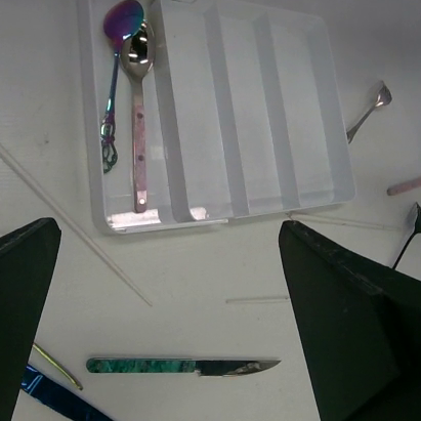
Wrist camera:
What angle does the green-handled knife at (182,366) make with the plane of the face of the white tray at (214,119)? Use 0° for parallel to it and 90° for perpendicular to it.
1 deg
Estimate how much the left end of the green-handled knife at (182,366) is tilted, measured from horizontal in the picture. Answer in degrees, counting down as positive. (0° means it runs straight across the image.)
-1
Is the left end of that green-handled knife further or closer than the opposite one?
Closer
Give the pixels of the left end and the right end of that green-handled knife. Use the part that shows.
(86,364) and (279,368)
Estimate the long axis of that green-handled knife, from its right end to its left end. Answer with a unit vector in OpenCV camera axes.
(-0.83, -0.20, -0.53)
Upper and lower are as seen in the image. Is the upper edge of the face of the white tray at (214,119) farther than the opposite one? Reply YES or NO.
YES
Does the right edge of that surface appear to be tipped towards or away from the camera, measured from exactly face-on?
Away
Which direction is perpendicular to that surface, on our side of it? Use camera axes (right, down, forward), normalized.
(0.53, -0.08, -0.84)
